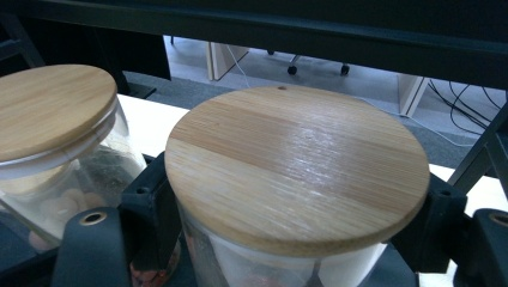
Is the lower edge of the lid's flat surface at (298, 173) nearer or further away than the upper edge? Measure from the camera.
nearer
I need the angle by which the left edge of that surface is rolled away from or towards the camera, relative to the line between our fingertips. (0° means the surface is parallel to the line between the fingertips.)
0 degrees
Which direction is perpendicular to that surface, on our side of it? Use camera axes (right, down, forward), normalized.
(0.01, -0.77, -0.64)
